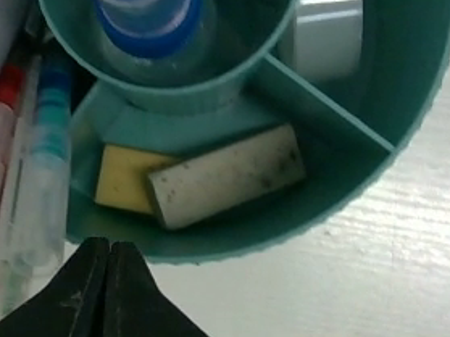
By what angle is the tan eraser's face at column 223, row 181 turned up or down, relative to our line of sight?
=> up by 4°
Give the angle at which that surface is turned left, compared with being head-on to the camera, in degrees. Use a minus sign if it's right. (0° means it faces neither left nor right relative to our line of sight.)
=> -9
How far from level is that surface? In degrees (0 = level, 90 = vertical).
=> 9°
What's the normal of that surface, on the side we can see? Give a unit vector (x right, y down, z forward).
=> x=0.16, y=-0.08, z=-0.98
